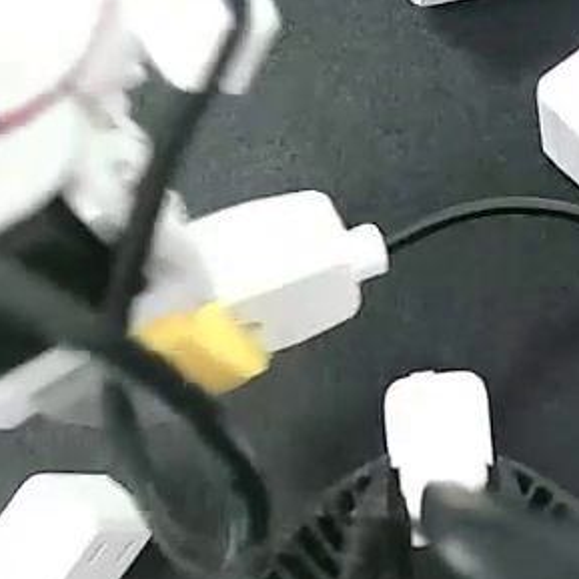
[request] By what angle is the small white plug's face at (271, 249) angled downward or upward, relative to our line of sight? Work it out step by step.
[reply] Normal (right, down, forward): x=0.03, y=-0.50, z=-0.87
Result: 32 degrees up
